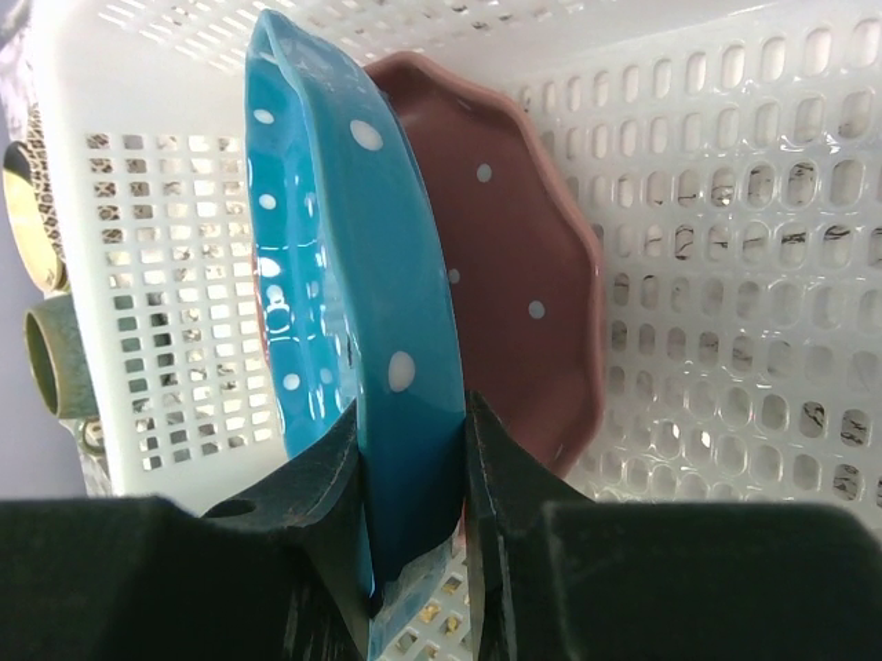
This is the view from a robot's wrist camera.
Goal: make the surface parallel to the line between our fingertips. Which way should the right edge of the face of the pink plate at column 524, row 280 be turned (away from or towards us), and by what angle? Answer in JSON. {"turn": "away", "degrees": 41}
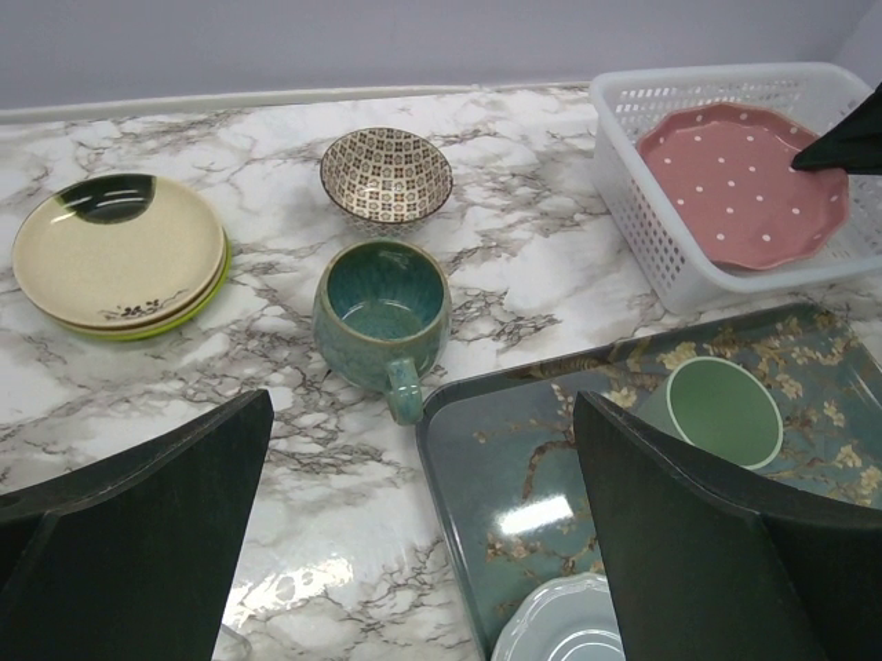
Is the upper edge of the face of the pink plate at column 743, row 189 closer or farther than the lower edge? Farther.
